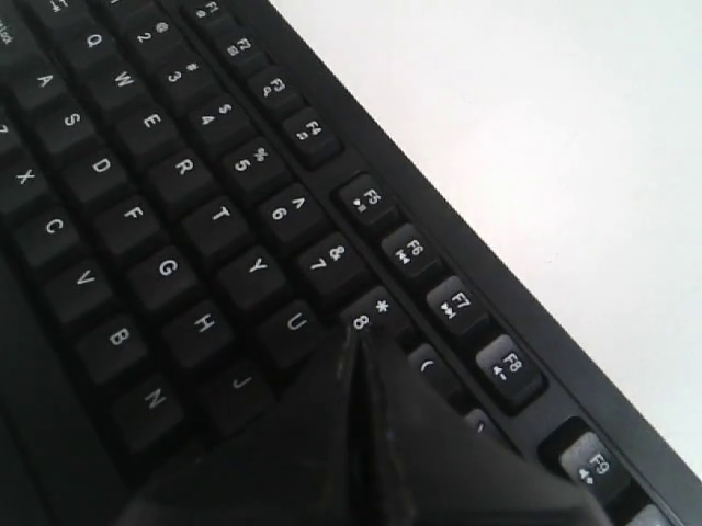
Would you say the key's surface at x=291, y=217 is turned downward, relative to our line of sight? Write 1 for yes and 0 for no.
0

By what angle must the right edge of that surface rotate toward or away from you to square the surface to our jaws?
Turn it away from me by 1 degree

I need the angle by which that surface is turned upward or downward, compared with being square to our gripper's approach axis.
Up by 43 degrees

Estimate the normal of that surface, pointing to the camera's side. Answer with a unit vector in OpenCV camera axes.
(0.01, -0.35, -0.94)

